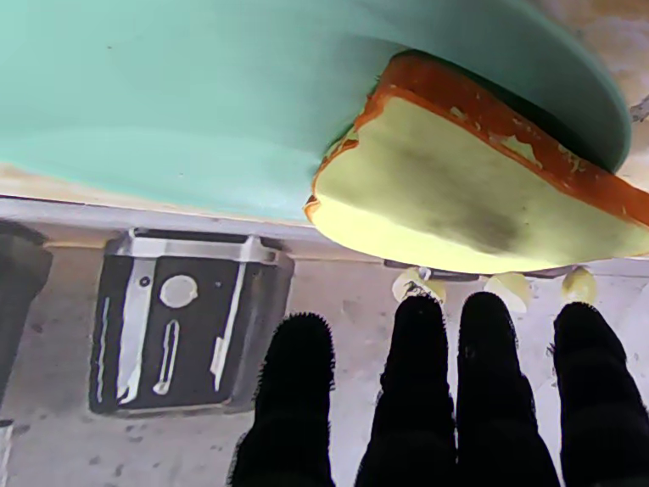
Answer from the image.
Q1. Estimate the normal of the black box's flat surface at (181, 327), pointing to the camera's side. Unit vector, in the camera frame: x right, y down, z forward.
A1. (0.13, -0.12, -0.98)

